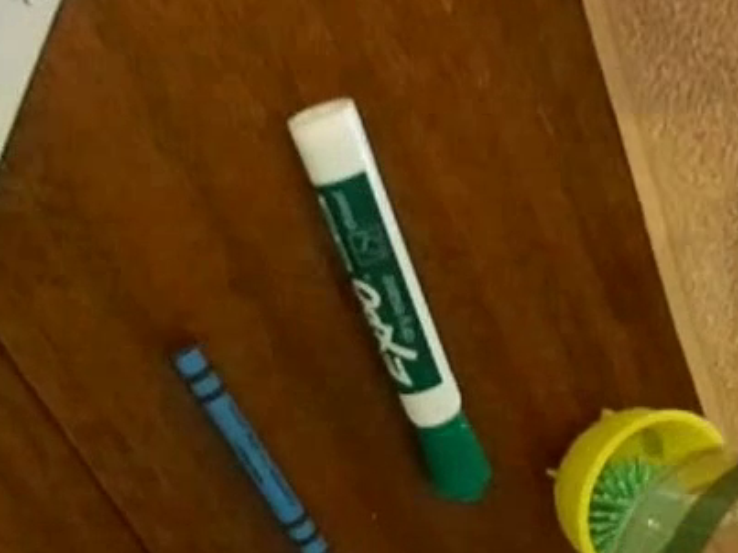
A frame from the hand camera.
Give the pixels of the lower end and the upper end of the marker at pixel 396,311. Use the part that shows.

470,502 and 317,105

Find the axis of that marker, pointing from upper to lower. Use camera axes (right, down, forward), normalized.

(0.34, 0.90, 0.28)

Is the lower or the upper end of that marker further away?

The lower end

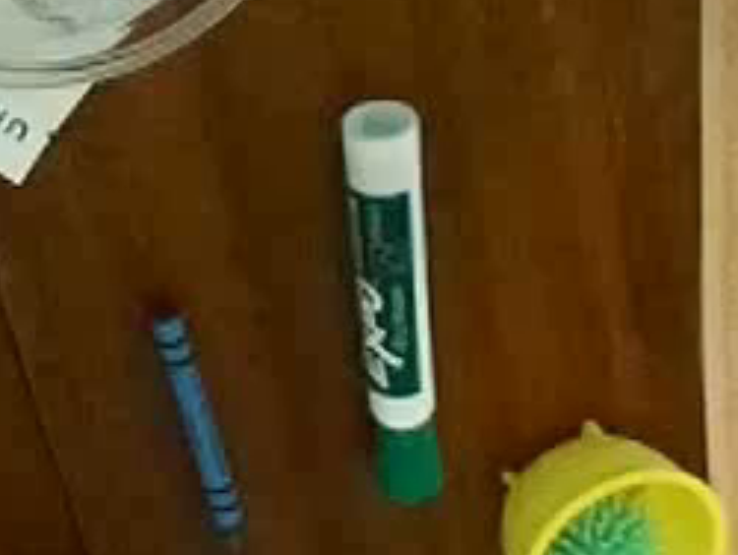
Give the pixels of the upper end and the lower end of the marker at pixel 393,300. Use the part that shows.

376,100 and 410,503

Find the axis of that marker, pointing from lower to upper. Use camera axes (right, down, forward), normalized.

(-0.06, -0.81, -0.59)

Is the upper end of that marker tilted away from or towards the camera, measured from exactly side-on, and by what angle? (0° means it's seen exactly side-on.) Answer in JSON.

{"direction": "towards", "degrees": 37}

